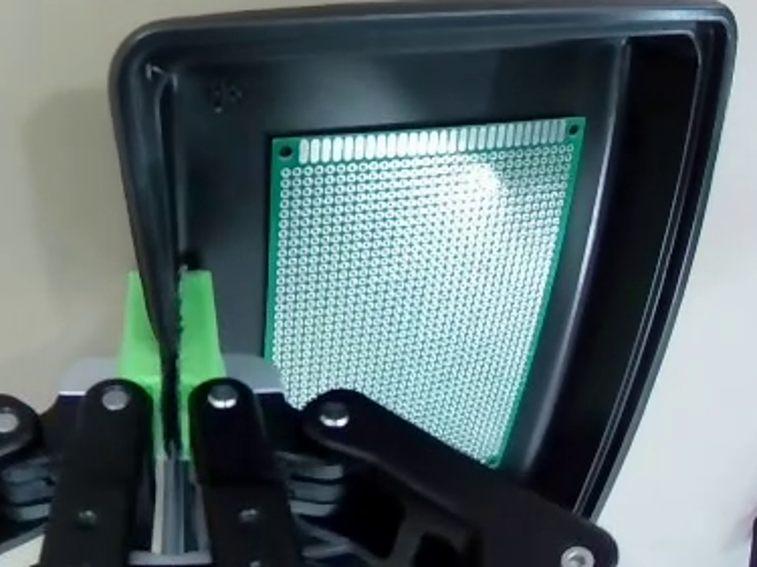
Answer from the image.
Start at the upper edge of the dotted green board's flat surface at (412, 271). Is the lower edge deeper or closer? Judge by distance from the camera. Deeper.
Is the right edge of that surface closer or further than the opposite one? Further.
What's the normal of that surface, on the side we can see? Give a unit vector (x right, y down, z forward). x=0.30, y=0.56, z=-0.77
